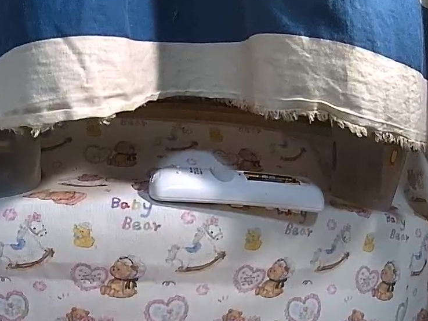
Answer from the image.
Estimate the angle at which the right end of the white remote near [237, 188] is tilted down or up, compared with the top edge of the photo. Down by 6°
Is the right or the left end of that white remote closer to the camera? The left end
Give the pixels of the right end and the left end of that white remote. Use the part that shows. [324, 199] and [148, 181]
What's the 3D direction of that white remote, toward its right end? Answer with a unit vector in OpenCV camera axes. x=0.99, y=0.06, z=0.13
